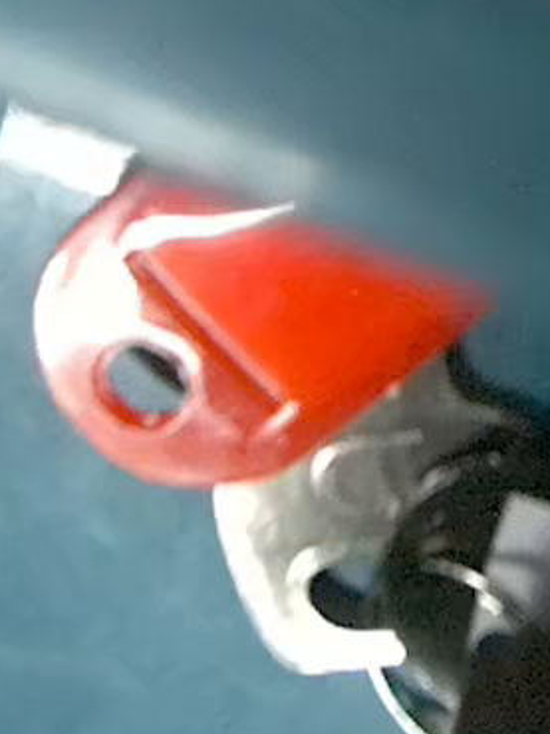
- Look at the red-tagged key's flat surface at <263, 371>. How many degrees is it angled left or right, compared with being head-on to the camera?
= Left by 20°.
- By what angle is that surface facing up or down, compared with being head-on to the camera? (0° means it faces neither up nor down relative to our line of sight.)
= Down by 34°.
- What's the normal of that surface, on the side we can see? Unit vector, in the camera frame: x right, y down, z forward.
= (-0.28, 0.53, -0.80)
